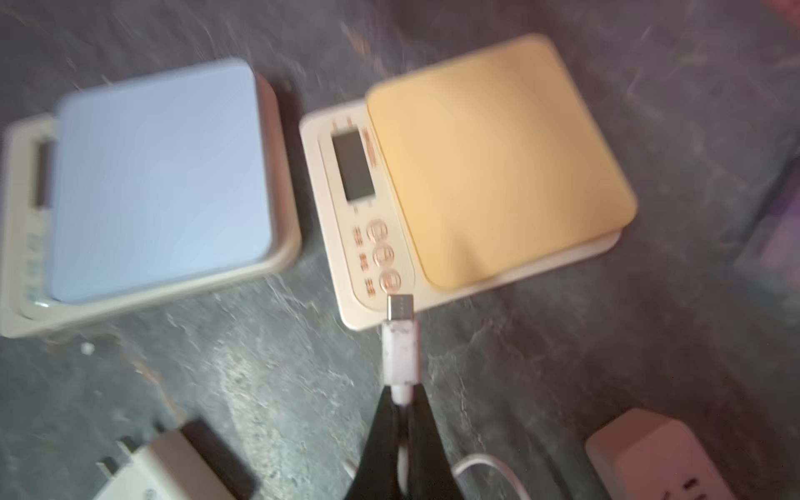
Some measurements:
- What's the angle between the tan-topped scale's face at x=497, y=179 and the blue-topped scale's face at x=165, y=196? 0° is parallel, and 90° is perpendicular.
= 1 degree.
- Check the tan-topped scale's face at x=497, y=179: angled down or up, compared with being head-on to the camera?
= Up.
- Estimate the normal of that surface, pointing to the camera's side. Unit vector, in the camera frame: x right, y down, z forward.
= x=-0.01, y=-0.22, z=-0.97
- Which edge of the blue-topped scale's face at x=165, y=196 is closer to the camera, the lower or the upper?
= Lower.
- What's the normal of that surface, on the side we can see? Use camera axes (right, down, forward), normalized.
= x=0.00, y=-0.21, z=-0.98
